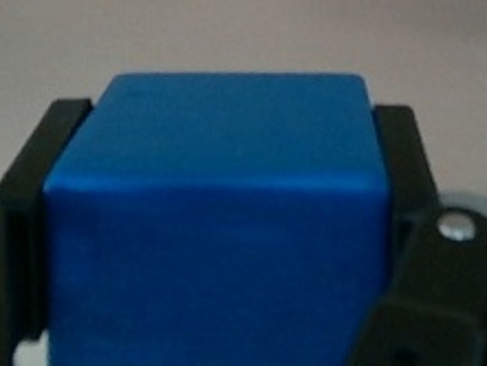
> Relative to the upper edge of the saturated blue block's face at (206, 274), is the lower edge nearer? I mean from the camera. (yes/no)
No
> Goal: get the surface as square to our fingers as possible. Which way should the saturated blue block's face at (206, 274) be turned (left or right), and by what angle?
Turn it left by 1 degree
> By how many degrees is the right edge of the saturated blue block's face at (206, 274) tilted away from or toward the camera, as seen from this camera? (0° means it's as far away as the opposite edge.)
Toward by 5 degrees
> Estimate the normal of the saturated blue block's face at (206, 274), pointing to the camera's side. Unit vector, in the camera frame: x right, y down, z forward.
[-0.03, 0.40, -0.92]
